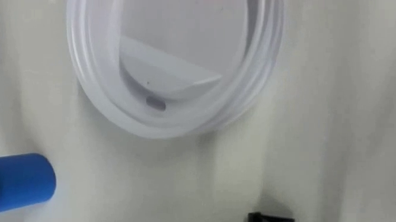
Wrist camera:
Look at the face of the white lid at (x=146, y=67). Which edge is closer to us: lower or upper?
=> lower
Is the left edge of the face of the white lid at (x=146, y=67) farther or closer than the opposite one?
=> farther
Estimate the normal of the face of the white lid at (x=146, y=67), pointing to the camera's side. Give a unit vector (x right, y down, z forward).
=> x=-0.36, y=-0.20, z=-0.91
